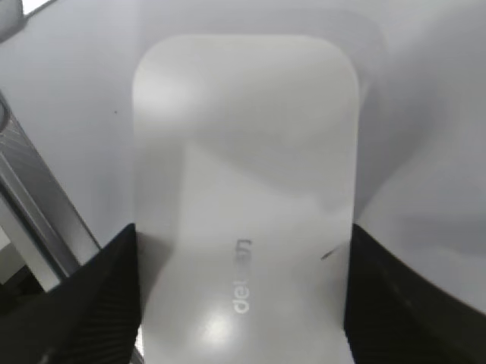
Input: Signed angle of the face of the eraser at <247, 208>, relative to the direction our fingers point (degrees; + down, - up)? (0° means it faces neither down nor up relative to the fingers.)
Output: -10
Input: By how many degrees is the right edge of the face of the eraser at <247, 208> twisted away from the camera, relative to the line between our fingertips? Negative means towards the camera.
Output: -5
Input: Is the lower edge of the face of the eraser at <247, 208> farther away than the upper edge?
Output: Yes.
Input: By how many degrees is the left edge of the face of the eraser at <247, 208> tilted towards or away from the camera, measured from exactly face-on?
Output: Away from the camera by 3°.
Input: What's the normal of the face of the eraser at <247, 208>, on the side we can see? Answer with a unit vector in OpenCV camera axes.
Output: x=-0.06, y=0.29, z=-0.96
